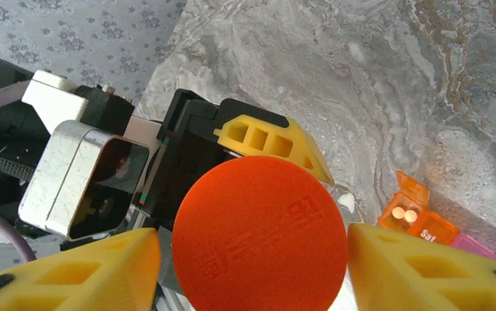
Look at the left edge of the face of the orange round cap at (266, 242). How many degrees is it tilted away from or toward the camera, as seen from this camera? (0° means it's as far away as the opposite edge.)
away from the camera by 2°

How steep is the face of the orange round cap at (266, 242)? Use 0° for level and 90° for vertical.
35°

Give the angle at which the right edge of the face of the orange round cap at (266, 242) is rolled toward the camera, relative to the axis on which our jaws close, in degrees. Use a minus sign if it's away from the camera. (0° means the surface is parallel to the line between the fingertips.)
5

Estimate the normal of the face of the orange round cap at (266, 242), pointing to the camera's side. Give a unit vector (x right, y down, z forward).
[-0.09, -0.10, -0.99]

